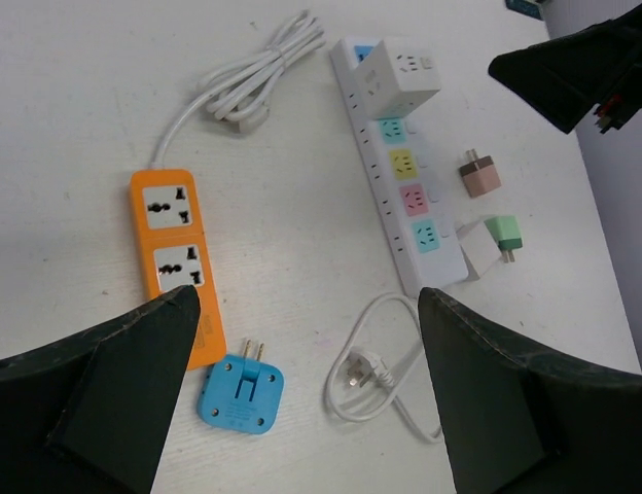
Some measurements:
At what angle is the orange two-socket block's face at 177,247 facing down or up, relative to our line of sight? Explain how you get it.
Normal (right, down, forward): x=0.47, y=-0.20, z=-0.86
Result: 12 degrees up
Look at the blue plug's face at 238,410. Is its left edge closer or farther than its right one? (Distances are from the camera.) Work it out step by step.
Normal (right, down, forward): x=0.48, y=-0.21, z=-0.85
Result: closer
